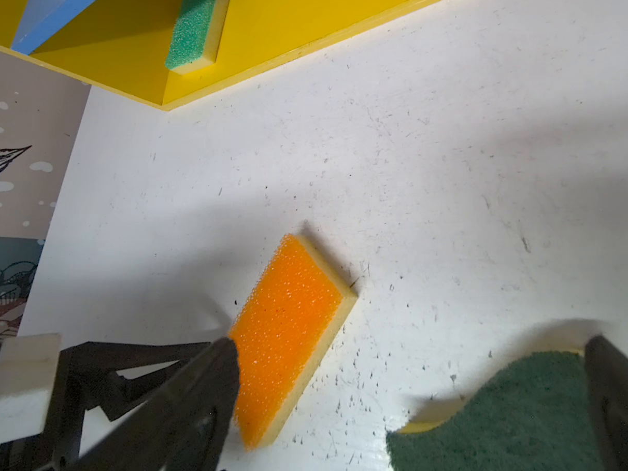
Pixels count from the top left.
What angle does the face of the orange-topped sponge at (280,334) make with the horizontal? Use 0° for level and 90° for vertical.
0 deg.
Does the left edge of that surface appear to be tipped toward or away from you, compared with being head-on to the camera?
Away from me.
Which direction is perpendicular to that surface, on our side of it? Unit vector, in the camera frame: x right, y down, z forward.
[-0.70, -0.11, -0.71]
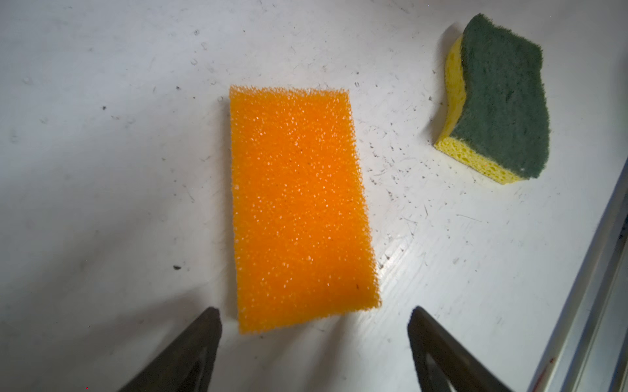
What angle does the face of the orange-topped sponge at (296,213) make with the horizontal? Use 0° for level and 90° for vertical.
1 deg.
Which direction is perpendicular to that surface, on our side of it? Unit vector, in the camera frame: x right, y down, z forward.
[0.20, -0.21, -0.96]
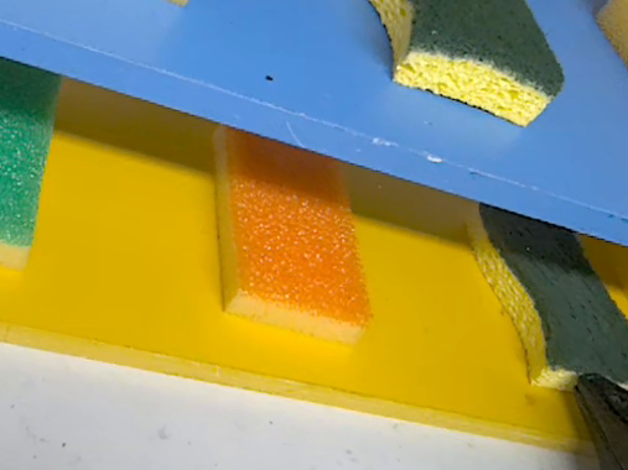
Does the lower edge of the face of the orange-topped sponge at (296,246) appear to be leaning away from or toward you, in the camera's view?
Toward me.
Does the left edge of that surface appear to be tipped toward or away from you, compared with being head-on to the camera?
Toward me.
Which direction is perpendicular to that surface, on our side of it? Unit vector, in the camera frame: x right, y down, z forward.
[0.49, -0.61, -0.62]
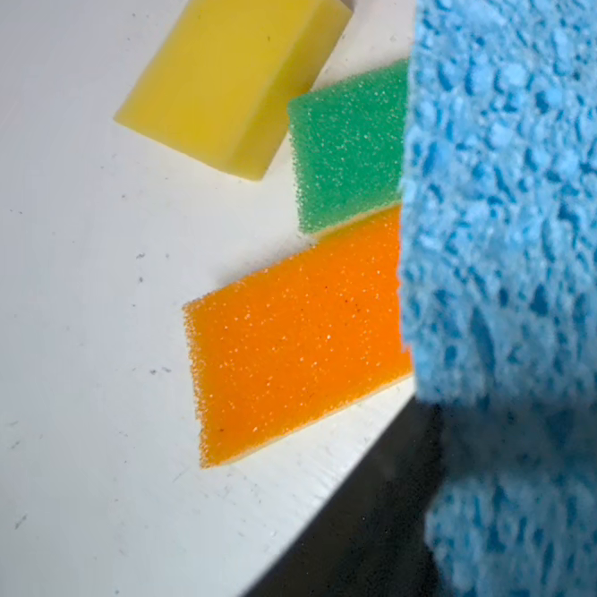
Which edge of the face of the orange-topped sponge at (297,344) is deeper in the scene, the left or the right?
The left edge.
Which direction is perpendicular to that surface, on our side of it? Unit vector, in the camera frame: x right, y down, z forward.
[-0.52, -0.03, -0.85]
